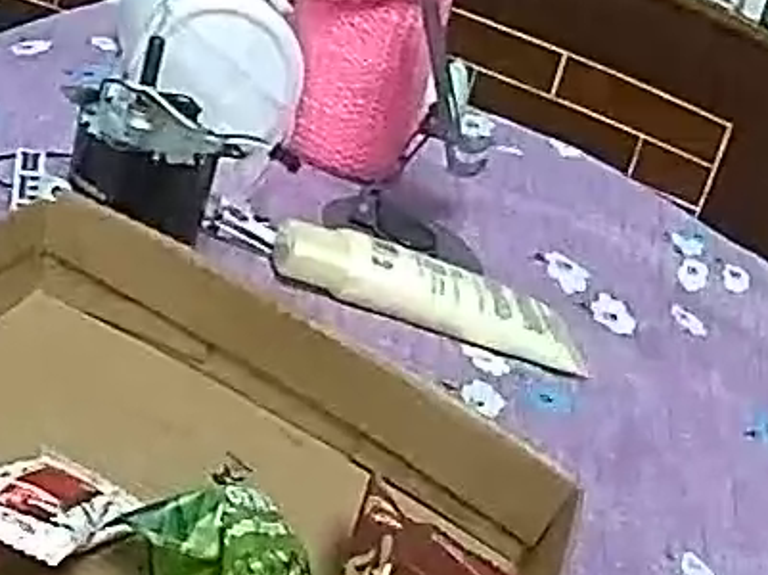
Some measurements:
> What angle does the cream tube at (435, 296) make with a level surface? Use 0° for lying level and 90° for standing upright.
3 degrees.
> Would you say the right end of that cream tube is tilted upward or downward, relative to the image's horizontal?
Down.
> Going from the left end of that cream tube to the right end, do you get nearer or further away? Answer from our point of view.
Further away.
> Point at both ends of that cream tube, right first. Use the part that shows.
(589, 358) and (277, 240)
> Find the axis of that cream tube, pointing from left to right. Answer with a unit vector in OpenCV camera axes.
[0.91, 0.30, 0.29]
